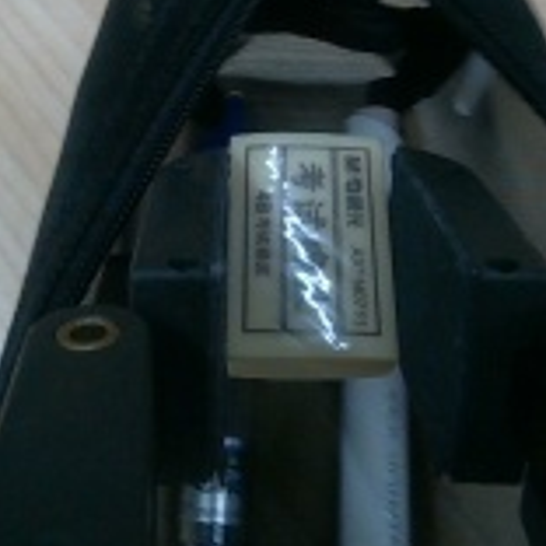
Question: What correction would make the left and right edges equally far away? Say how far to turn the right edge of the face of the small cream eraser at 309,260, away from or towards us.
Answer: Turn it towards us by 5°.

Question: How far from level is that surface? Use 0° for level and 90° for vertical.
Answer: 6°.

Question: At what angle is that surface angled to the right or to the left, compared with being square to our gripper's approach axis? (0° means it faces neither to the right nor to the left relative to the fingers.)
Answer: To the left by 1°.

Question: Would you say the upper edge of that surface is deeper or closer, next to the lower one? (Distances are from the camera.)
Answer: Deeper.

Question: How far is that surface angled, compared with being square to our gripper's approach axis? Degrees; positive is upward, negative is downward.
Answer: 45

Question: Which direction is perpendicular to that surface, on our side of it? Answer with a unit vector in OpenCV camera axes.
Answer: (0.04, -0.35, -0.94)

